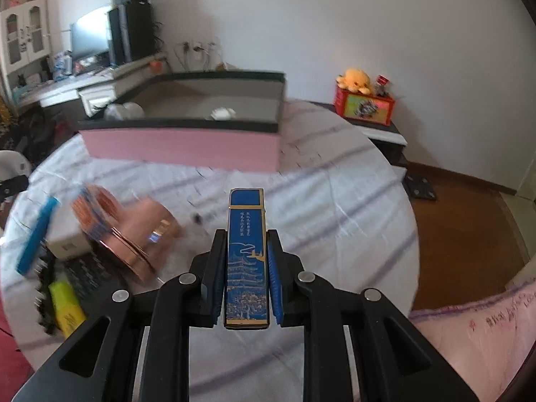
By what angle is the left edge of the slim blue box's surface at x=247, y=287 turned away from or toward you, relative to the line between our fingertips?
3 deg away.
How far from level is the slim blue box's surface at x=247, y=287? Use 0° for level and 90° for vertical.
4 deg.
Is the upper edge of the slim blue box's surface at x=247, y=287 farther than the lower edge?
Yes.
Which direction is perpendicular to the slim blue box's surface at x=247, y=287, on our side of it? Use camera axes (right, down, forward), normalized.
(0.03, -0.66, -0.75)
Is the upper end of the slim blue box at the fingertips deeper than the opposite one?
Yes.
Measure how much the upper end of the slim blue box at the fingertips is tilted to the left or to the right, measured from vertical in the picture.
0 deg.
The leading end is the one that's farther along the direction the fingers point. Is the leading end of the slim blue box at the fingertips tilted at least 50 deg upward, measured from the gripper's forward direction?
No.
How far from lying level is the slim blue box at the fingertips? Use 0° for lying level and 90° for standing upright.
1 deg.
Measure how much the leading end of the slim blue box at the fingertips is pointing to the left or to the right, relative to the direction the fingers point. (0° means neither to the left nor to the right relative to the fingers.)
1 deg right.
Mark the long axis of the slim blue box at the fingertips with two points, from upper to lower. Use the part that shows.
x=247, y=188 and x=247, y=330
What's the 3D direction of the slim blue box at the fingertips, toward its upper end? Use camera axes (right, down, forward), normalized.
(-0.07, -0.72, 0.69)
